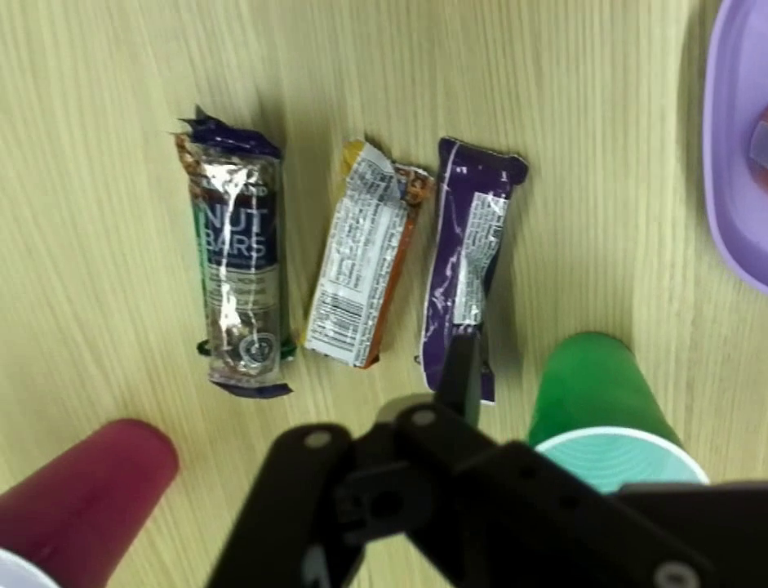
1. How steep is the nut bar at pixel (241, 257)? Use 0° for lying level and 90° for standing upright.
1 degree
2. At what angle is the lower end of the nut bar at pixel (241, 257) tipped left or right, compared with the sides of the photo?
Right by 5 degrees
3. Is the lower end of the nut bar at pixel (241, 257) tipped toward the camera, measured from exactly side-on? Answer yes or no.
No
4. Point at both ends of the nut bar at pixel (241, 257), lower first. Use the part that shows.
(254, 401) and (228, 107)
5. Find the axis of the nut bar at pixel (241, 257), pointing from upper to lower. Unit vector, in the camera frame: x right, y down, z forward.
[-0.01, 0.91, 0.41]
